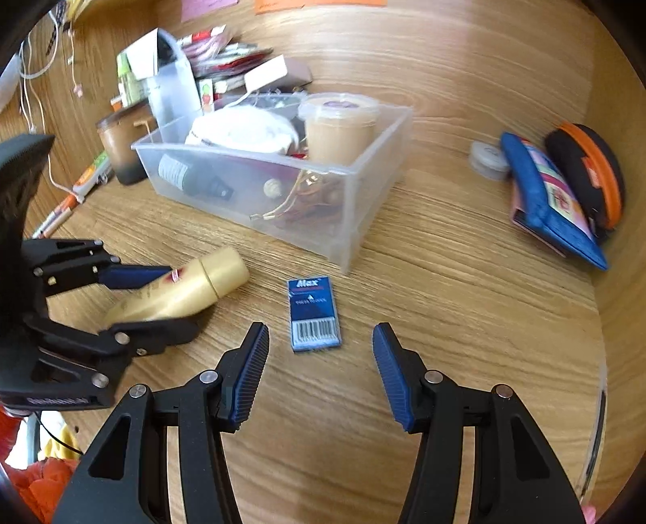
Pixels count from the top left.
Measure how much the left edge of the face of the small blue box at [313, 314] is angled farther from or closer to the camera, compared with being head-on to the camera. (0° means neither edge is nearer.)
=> Farther by 3 degrees
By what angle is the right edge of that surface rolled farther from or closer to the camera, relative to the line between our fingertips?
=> Closer by 2 degrees
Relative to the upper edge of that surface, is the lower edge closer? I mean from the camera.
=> Yes
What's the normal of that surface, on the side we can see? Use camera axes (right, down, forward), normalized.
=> (-0.02, -0.64, -0.77)
